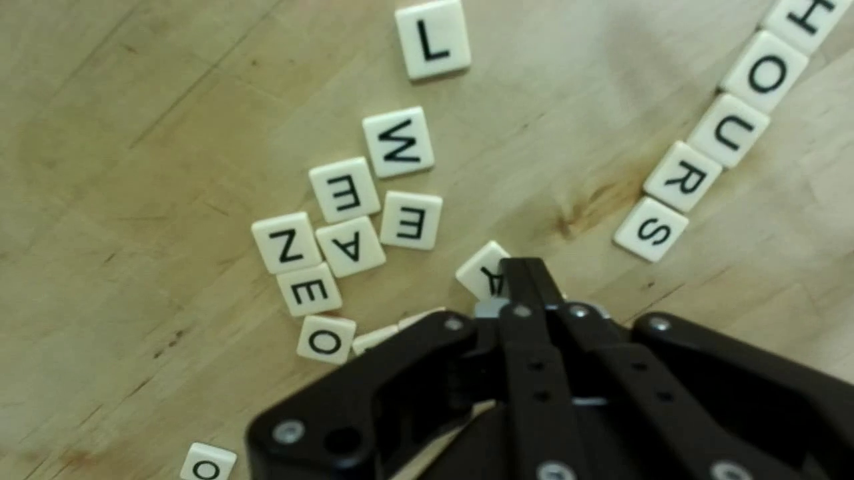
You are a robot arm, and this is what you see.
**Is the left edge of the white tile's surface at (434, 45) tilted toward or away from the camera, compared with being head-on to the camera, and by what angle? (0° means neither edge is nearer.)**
Toward by 3 degrees.

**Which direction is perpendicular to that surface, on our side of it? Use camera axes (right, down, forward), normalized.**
x=0.05, y=0.42, z=-0.90

